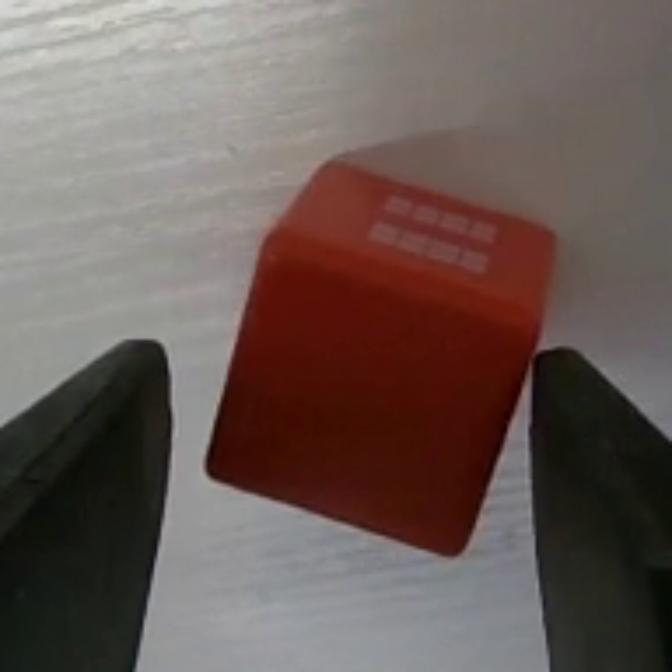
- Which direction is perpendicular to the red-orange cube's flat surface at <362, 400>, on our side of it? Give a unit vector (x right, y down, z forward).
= [-0.20, 0.32, -0.93]
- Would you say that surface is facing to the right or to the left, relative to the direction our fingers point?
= to the left
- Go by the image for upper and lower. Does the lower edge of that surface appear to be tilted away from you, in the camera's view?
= yes
